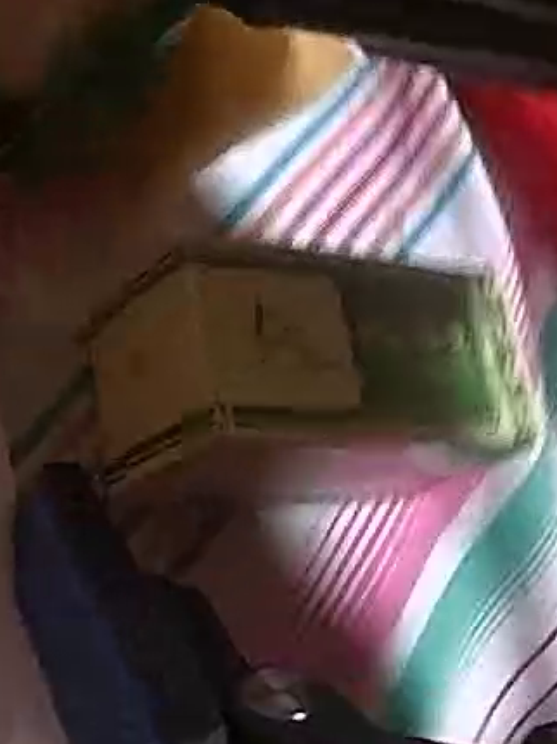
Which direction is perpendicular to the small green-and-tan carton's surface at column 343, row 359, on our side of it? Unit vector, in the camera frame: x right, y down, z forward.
(0.62, -0.30, -0.72)

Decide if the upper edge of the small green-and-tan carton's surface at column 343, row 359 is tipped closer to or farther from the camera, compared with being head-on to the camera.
Farther.

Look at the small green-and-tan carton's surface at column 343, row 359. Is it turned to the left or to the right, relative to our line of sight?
Right.

